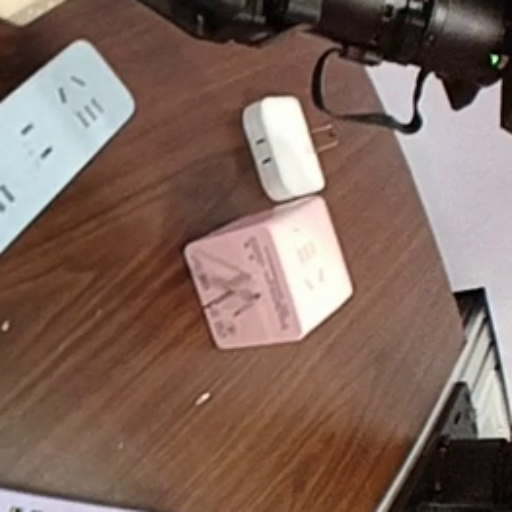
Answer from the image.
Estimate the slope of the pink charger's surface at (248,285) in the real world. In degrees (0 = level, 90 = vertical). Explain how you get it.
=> Normal (right, down, forward): (-0.53, 0.30, -0.79)
Up: (0.78, -0.19, -0.60)
Result: 90°
